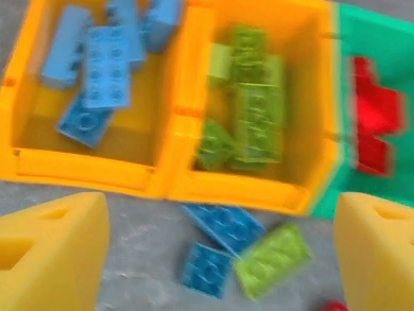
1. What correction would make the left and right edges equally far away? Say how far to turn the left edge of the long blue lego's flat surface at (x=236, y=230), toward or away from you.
Turn it away from me by 20°
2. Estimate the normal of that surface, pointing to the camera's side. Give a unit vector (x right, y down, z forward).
x=0.28, y=-0.09, z=-0.96
